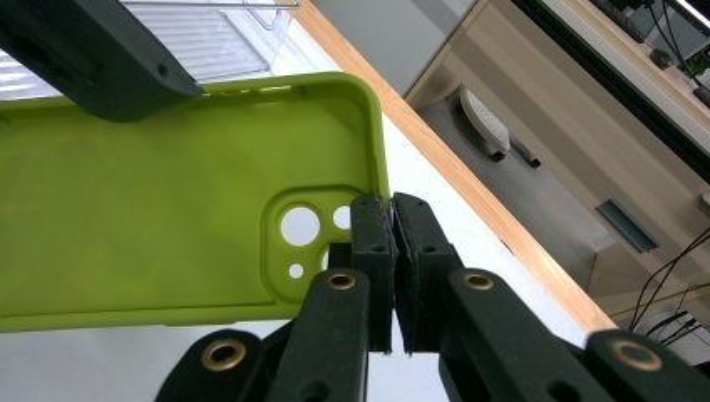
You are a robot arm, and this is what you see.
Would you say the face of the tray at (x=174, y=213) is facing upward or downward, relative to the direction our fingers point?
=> Up.
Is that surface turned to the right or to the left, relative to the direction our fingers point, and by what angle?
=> Left by 3°.
